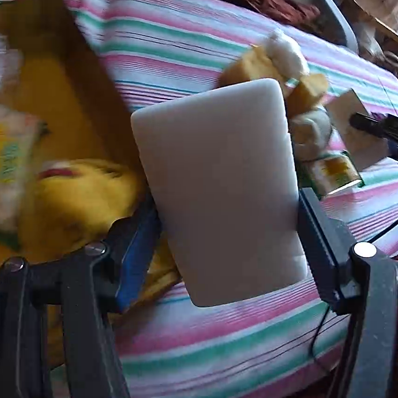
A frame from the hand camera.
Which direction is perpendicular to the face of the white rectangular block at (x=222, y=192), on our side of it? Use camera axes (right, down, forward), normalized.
x=-0.03, y=0.37, z=-0.93
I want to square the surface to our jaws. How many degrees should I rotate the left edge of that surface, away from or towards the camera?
turn it 3° away from the camera
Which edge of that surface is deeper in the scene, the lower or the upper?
lower
